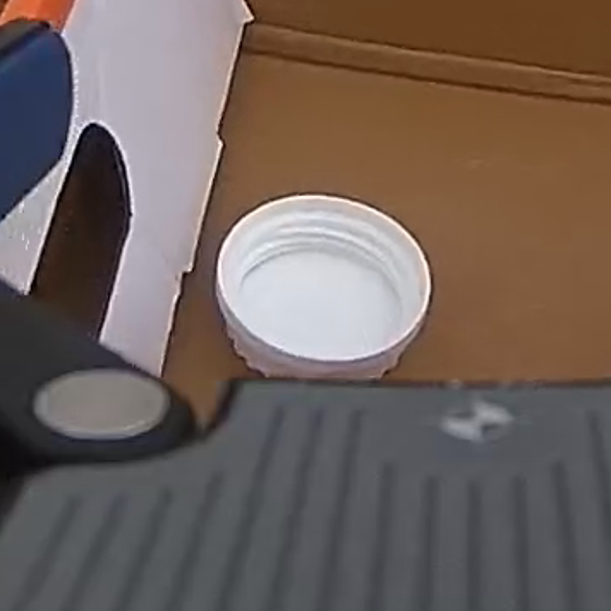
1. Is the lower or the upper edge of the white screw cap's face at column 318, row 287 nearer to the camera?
the lower edge
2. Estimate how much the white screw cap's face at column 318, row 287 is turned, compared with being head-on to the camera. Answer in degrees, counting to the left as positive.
-5
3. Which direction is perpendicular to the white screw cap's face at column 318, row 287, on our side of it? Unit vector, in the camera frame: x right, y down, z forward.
[0.06, -0.56, -0.82]
